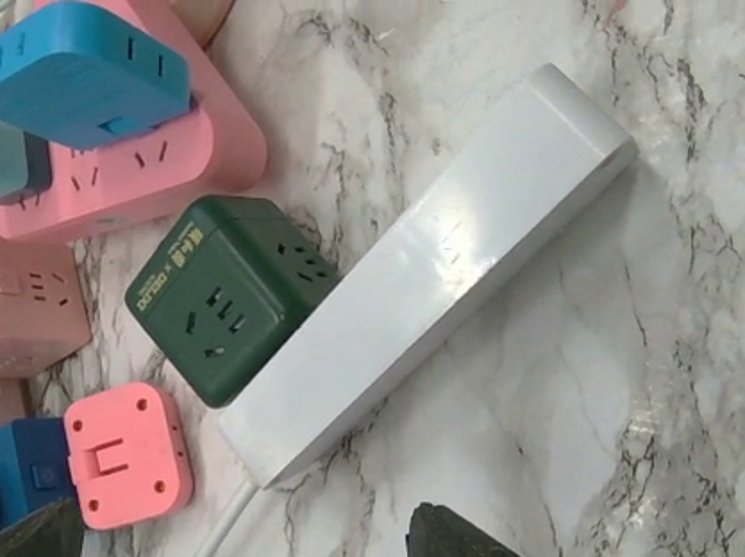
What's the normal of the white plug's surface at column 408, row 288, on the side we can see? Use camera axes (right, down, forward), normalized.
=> (-0.37, 0.01, -0.93)
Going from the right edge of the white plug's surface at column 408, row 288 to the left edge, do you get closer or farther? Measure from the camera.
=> Farther
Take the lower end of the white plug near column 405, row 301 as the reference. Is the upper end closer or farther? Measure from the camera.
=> Closer
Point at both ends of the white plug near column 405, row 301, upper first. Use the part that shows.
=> column 599, row 106 and column 241, row 467
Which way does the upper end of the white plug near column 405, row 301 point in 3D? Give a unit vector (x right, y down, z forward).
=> (0.66, -0.70, -0.27)
